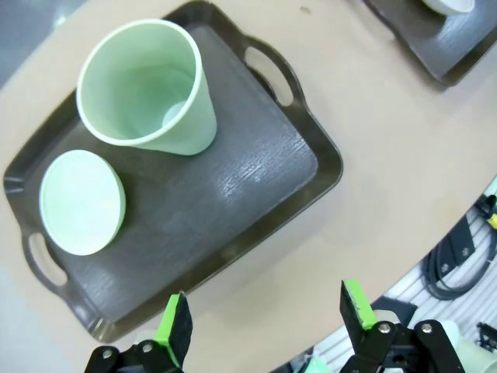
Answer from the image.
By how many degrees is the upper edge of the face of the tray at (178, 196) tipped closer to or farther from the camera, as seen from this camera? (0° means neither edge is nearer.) closer by 2°
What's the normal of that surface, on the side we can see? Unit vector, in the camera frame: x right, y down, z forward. x=-0.02, y=0.00, z=-1.00
